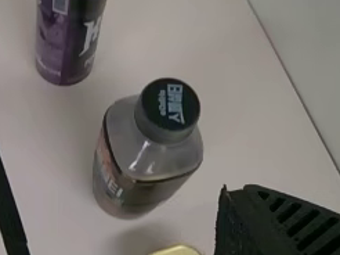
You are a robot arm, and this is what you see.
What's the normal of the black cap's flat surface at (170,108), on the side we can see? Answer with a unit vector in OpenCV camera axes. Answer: (0.23, -0.42, -0.88)
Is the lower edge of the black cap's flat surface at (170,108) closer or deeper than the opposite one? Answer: closer
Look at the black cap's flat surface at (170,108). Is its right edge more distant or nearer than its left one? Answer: more distant
